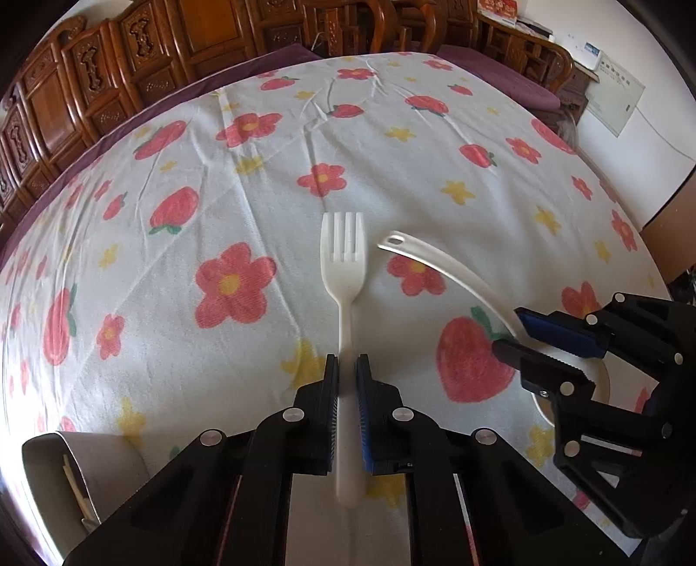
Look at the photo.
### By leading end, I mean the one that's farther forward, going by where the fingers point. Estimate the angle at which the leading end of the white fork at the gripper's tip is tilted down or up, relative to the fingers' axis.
53° up

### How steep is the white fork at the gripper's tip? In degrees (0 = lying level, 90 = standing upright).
1°

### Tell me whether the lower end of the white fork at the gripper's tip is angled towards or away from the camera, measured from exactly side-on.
towards

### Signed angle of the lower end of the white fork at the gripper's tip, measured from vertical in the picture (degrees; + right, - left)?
2

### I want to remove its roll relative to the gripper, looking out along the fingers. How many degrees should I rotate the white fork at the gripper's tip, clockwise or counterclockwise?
turn it 2° clockwise

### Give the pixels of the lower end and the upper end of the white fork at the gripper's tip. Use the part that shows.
(351, 508) and (341, 212)

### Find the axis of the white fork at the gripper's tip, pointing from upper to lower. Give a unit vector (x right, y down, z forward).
x=0.03, y=0.91, z=-0.41

